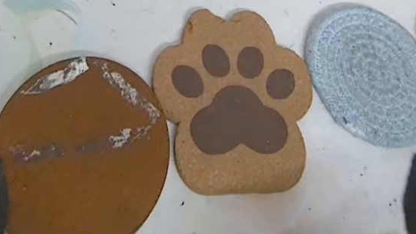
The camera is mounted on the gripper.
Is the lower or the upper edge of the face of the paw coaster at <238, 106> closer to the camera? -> The lower edge
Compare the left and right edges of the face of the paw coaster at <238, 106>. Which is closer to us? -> The left edge
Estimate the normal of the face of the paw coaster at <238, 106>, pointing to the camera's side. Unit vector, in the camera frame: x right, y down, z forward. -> x=0.21, y=-0.33, z=-0.92
